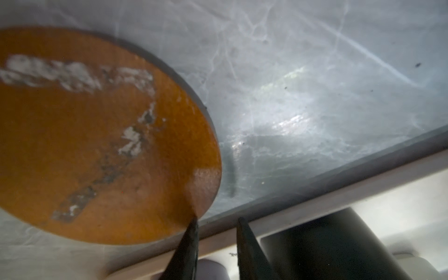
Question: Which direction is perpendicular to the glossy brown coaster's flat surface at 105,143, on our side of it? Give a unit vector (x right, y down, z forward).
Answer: [0.12, 0.53, -0.84]

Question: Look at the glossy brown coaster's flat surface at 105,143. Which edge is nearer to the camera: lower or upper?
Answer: upper

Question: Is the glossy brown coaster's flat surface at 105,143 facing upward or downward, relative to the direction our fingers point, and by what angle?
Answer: 4 degrees down

